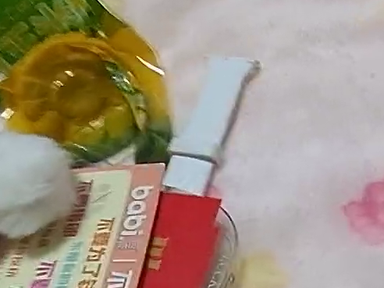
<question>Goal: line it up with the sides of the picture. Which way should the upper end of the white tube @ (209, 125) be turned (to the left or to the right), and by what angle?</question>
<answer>Turn it 22 deg left.</answer>
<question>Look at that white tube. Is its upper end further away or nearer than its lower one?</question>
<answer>Further away.</answer>
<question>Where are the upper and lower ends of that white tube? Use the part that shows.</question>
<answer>(237, 53) and (179, 198)</answer>
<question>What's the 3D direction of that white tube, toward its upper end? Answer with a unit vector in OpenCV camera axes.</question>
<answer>x=0.32, y=-0.73, z=0.60</answer>
